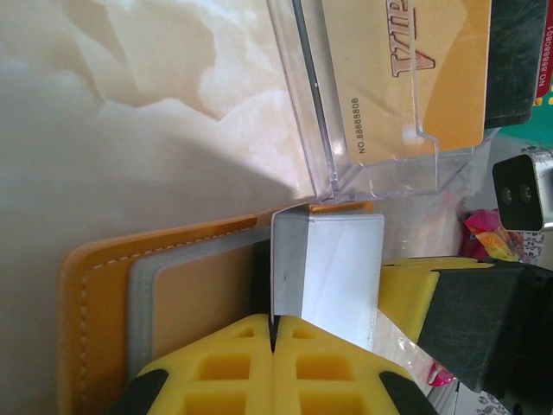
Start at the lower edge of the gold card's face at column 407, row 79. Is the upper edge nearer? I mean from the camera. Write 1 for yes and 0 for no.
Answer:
1
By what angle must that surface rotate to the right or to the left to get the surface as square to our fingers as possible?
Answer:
turn it 16 deg to the right
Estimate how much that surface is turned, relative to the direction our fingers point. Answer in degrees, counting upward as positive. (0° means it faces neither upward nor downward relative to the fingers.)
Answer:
-7
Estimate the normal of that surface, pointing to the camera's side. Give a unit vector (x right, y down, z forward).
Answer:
[-0.27, 0.52, -0.81]
